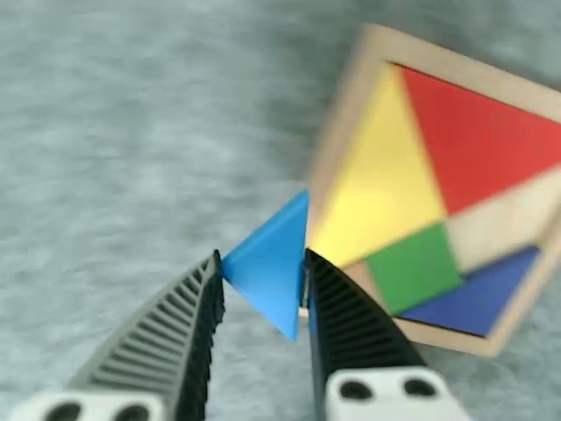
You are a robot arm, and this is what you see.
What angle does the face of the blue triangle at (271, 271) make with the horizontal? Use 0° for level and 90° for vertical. 12 degrees.
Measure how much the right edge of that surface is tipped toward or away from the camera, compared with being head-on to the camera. 7 degrees toward the camera.
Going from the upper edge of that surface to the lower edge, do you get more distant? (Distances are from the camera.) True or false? True.
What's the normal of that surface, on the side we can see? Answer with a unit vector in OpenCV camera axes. (-0.09, 0.22, -0.97)
